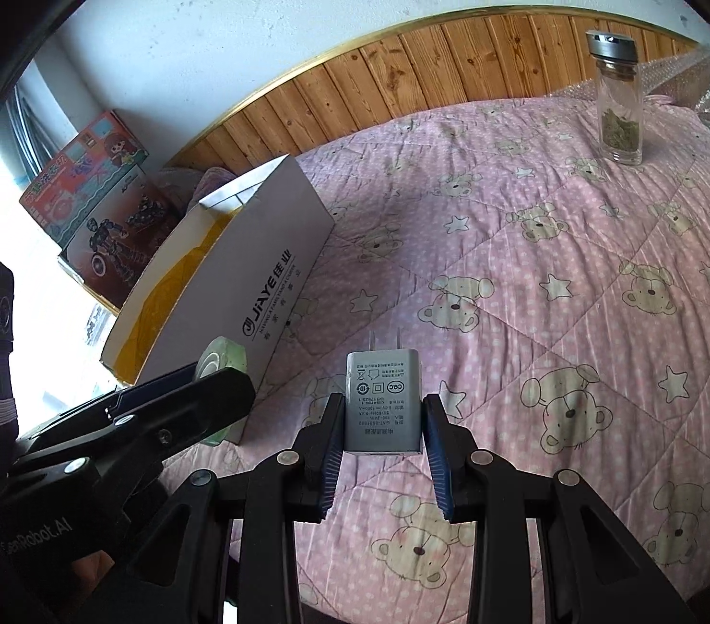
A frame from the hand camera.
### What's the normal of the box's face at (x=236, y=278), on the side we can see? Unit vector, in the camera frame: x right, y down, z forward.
x=0.86, y=-0.01, z=-0.51

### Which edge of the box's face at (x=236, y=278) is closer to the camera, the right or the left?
left

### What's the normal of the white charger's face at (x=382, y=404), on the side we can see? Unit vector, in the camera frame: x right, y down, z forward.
x=-0.31, y=-0.48, z=-0.82

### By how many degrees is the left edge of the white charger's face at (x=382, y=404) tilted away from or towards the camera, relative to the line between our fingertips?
14 deg away

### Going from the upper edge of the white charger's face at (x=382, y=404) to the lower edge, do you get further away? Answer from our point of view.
no

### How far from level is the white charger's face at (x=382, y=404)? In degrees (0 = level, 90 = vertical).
11 deg

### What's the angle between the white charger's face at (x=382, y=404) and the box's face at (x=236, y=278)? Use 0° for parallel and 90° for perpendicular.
81 deg

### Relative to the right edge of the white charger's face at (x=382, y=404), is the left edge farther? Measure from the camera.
yes

